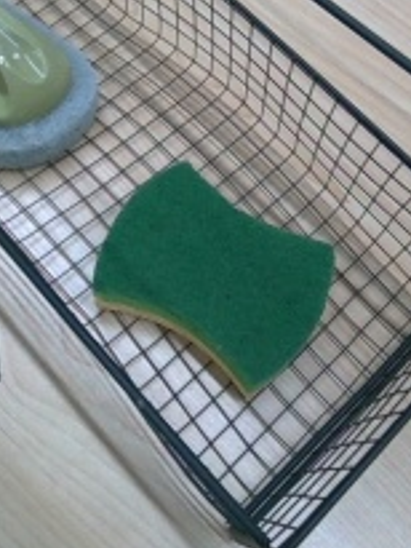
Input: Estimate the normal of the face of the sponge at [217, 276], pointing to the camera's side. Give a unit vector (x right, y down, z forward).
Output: x=0.08, y=-0.34, z=-0.94
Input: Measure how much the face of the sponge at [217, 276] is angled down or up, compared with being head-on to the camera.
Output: 20 degrees up
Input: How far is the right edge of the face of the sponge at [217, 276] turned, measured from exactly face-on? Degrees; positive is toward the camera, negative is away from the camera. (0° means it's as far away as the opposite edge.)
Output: -6
